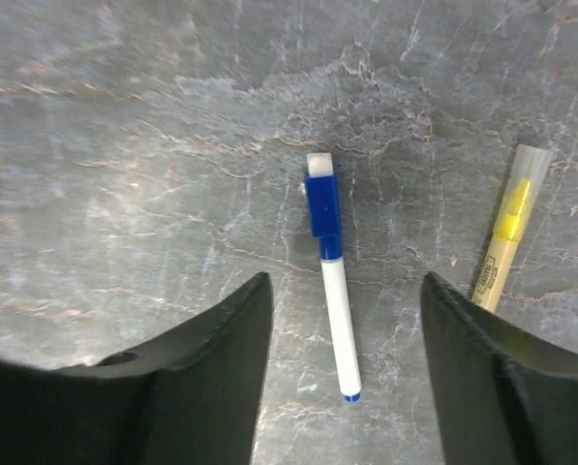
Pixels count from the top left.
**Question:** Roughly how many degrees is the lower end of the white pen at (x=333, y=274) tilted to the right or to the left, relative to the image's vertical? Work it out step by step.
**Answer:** Ends: lower (x=353, y=401); upper (x=315, y=153)
Result: 9 degrees right.

